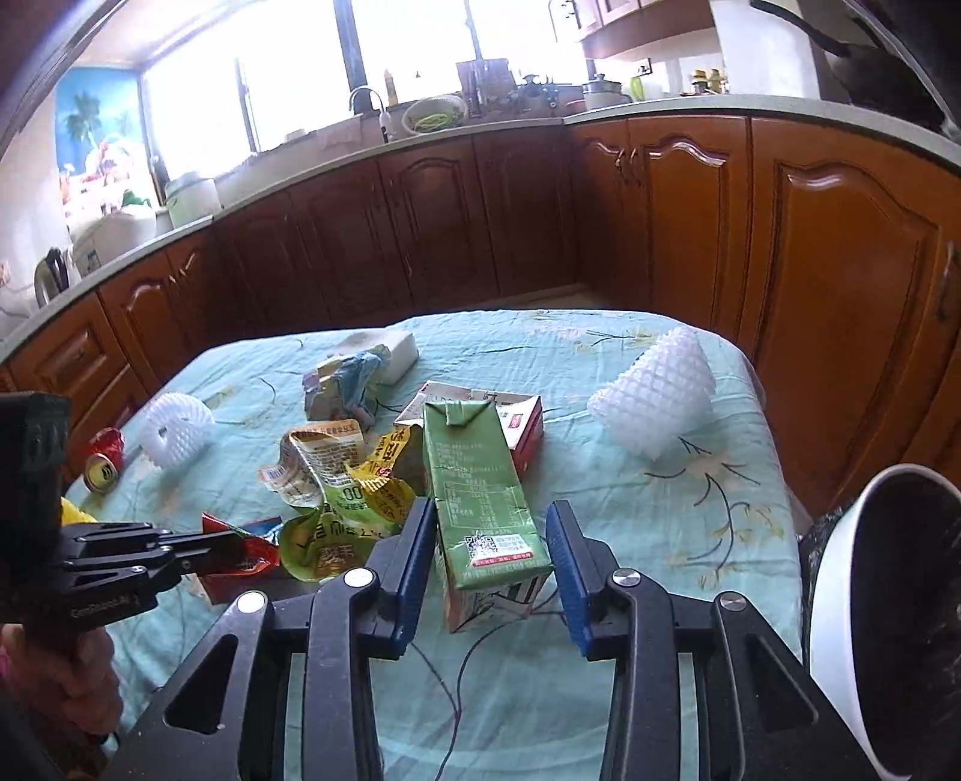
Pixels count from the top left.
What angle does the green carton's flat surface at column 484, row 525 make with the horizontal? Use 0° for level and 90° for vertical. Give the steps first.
Normal (right, down, forward): (0.11, -0.86, -0.50)
Up: (-0.19, -0.78, -0.60)
Result: 18°
